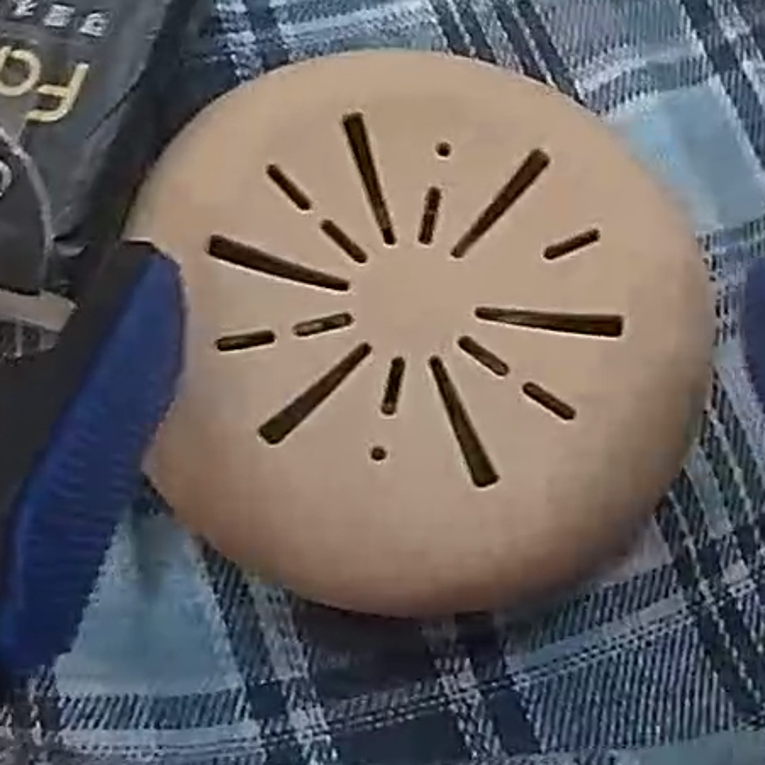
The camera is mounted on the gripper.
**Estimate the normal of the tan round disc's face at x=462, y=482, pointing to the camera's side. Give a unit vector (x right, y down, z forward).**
[0.04, -0.28, -0.96]

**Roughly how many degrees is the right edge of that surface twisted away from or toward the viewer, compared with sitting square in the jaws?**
away by 5 deg

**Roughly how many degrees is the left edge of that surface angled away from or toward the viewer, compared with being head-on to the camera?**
toward by 6 deg

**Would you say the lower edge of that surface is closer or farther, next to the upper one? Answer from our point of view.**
closer

